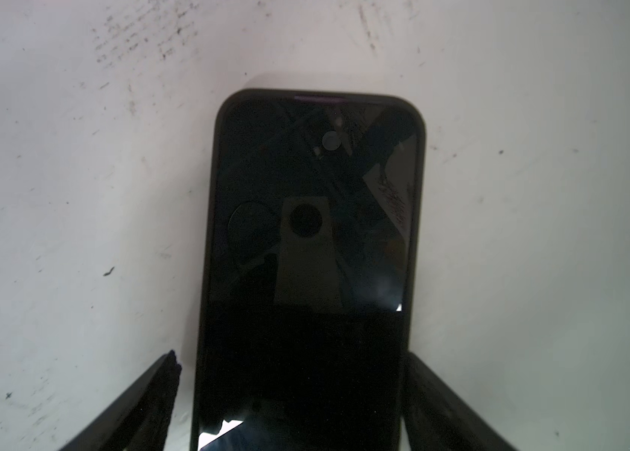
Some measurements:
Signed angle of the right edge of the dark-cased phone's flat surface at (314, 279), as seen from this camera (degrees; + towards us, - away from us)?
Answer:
-3
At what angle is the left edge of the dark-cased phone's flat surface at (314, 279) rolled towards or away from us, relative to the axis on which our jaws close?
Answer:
Away by 4°.
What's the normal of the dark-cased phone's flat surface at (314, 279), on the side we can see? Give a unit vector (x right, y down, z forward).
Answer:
(0.05, 0.02, -1.00)
